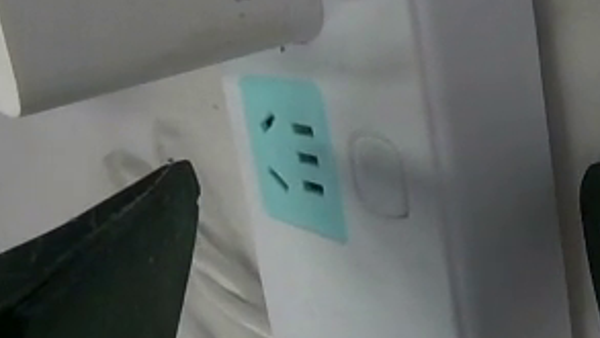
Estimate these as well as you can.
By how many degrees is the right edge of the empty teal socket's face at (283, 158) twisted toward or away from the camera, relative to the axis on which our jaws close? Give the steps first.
Normal (right, down, forward): [-0.82, 0.29, -0.49]
Line between the fingertips: [0.99, 0.01, -0.12]
Result: 49° toward

